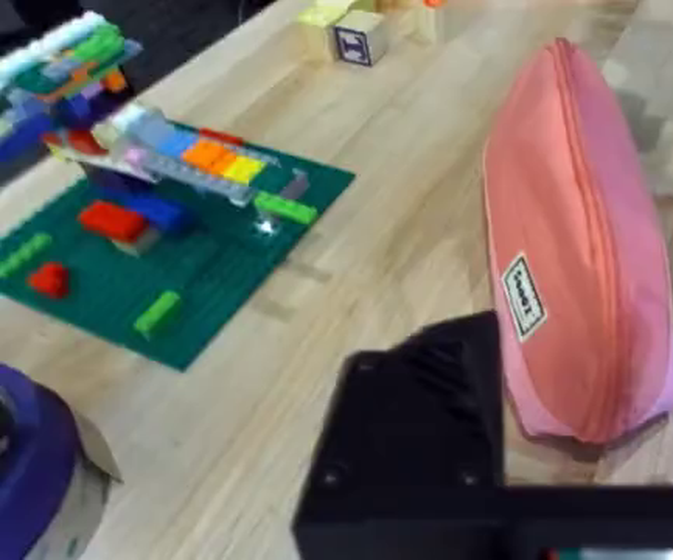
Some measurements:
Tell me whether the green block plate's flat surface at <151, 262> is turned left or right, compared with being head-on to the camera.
Left
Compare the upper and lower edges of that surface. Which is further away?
Upper
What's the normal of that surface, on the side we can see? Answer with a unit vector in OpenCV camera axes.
(-0.20, -0.63, -0.75)
